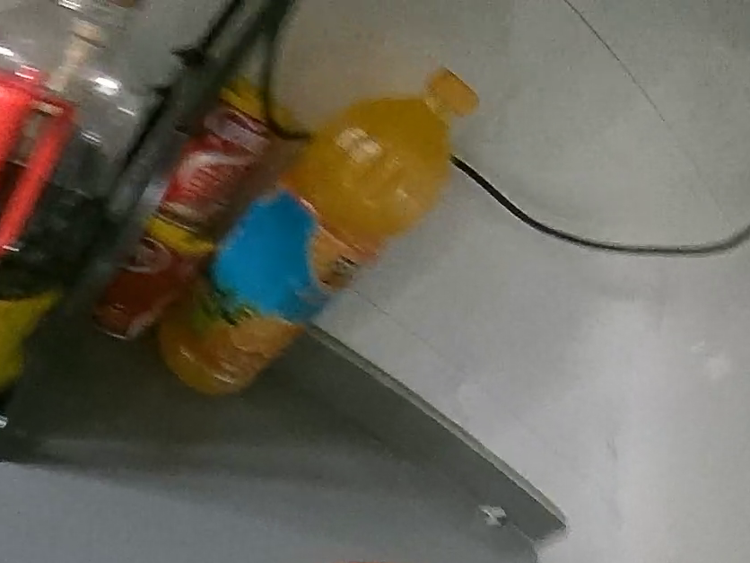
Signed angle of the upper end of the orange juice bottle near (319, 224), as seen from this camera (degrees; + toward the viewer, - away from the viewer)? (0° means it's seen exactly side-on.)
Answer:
15
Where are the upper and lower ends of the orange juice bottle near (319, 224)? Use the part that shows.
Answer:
(459, 78) and (182, 380)
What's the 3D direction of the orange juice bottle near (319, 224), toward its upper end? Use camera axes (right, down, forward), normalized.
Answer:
[0.69, -0.69, -0.24]
